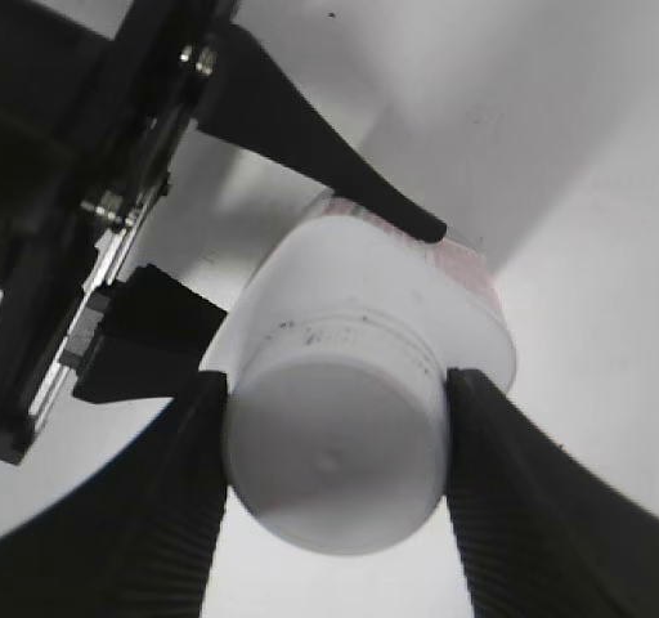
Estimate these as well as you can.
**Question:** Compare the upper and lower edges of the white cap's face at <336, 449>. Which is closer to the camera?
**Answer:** Upper.

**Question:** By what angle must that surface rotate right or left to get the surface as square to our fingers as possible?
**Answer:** Turn it right by 6°.

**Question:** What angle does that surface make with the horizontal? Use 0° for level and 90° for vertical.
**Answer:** 3°.

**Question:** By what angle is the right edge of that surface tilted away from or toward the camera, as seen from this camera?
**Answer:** Toward by 6°.

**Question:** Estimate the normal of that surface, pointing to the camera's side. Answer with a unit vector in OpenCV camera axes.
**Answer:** x=-0.10, y=0.28, z=-0.95

